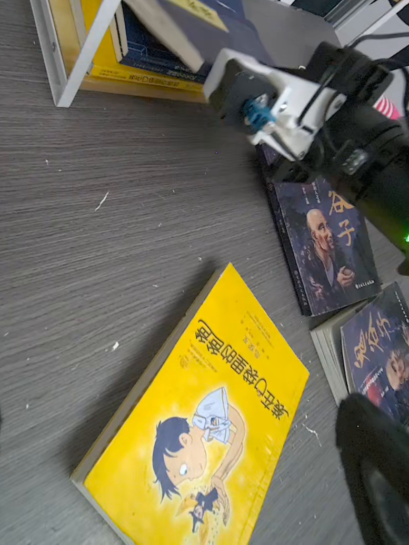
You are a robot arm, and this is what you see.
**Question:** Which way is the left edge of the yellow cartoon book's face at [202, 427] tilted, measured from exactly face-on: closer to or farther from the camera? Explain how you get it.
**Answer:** Normal (right, down, forward): [0.64, -0.20, -0.74]
Result: closer

